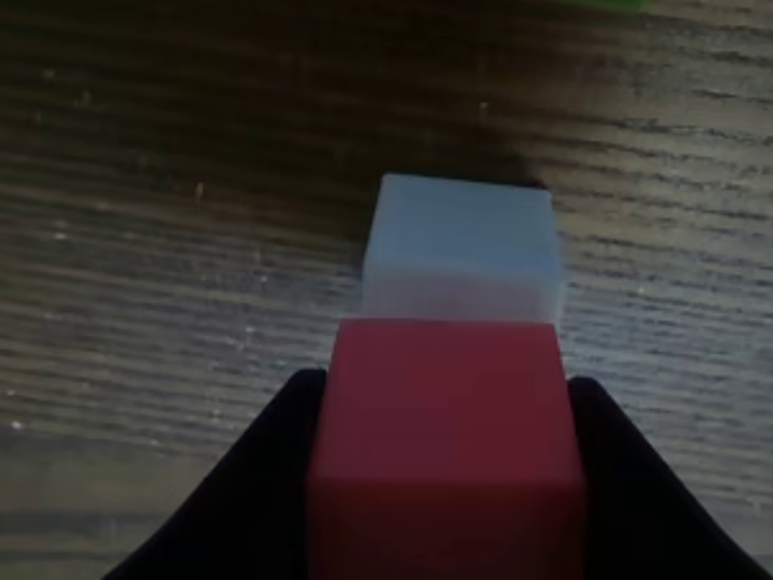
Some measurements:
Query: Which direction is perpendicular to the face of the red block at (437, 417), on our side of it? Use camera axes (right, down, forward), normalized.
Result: (0.02, -0.79, -0.62)
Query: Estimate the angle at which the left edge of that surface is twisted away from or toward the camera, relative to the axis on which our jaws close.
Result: 4 degrees toward
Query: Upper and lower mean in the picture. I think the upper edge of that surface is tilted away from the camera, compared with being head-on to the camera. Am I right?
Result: Yes
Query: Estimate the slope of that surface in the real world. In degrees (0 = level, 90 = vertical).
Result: 84 degrees
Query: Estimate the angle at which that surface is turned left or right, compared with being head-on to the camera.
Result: 4 degrees right
